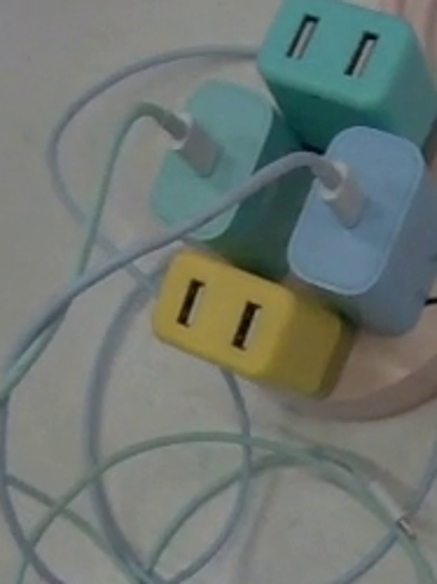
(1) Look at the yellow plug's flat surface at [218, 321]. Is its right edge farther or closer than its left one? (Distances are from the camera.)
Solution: Closer.
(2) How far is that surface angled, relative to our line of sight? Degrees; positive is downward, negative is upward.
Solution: -11
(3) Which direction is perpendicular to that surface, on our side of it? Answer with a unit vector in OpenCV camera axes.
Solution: [-0.45, -0.20, -0.87]
